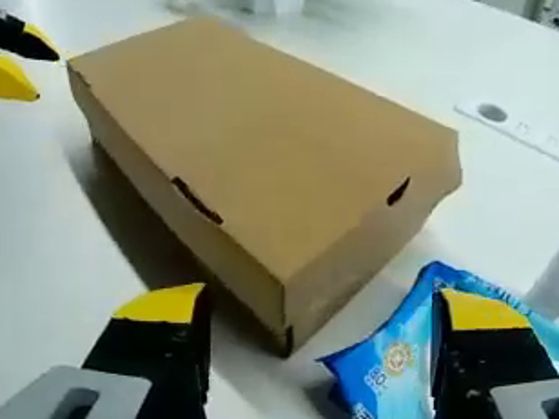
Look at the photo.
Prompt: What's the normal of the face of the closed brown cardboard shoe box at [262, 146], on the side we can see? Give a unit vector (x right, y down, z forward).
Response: [-0.01, -0.67, -0.74]

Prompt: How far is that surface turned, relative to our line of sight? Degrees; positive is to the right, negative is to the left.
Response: -3

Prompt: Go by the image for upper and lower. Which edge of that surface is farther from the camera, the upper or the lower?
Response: upper

